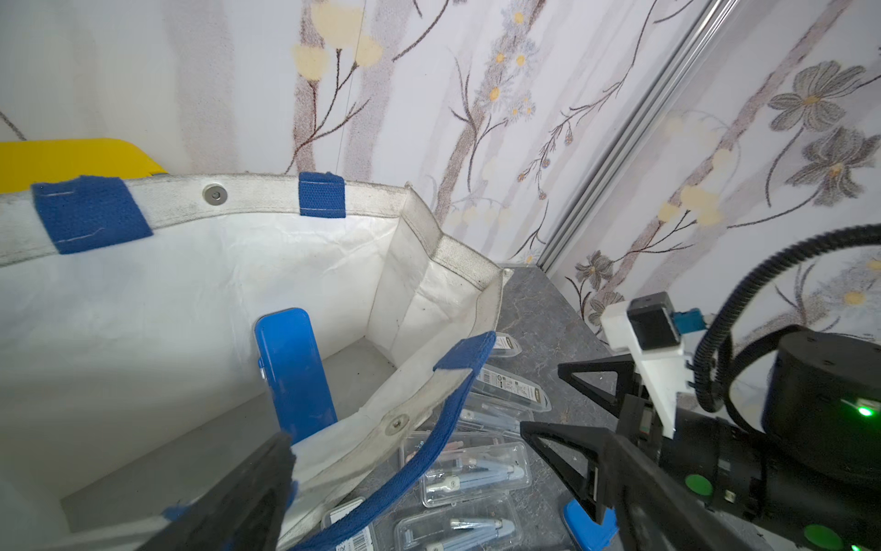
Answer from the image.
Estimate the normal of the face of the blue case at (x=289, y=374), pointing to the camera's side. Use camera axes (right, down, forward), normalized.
[0.58, -0.40, -0.71]
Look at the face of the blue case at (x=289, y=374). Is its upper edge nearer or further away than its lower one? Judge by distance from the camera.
further away
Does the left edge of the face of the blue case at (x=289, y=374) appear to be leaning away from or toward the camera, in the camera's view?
toward
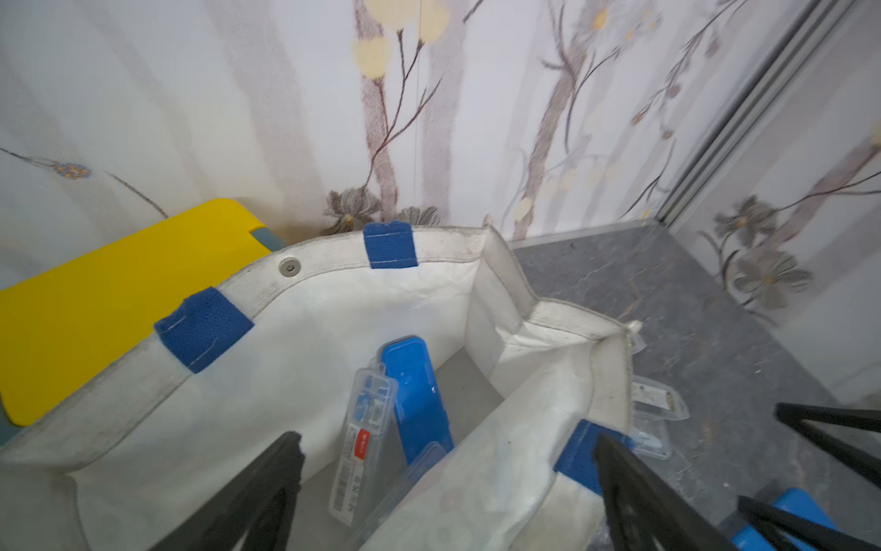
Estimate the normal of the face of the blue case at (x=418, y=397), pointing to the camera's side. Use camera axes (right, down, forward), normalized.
[0.41, -0.37, -0.84]
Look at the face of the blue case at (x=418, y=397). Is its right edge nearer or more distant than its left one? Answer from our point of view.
more distant
